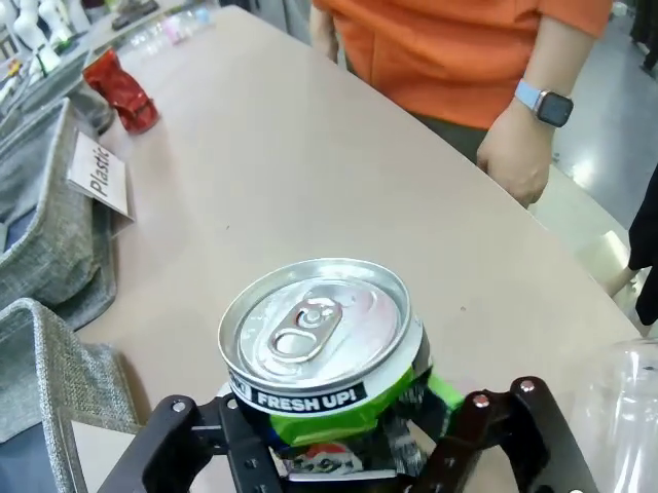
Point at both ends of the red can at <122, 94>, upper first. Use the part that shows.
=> <93, 60> and <151, 127>
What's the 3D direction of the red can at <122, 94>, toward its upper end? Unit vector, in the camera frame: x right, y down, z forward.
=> [-0.33, -0.50, -0.80]
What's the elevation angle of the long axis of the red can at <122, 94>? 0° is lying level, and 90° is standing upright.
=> 80 degrees
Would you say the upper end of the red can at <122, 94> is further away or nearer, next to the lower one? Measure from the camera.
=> Nearer
